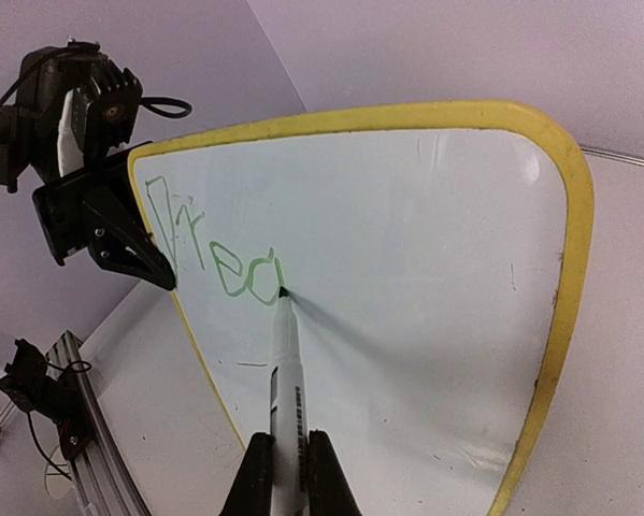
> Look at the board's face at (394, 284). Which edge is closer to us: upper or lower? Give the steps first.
Normal (right, down, forward): [-0.61, 0.42, -0.67]
Result: Upper
